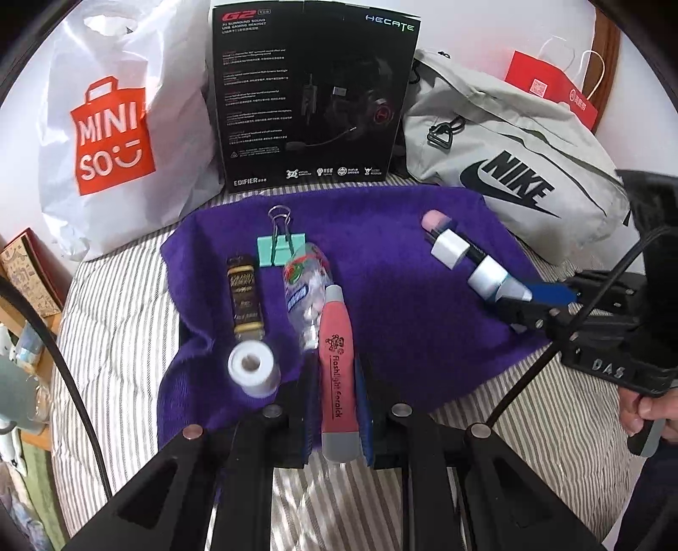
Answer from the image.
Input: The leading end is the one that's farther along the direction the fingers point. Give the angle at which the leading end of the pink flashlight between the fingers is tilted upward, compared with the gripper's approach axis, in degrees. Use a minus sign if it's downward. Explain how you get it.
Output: Ends: upper (335, 284); lower (340, 463)
Axis, lower to upper (right, down, forward): x=-0.03, y=-0.85, z=0.53
Fingers: x=-0.03, y=-0.20, z=0.98
Result: 47
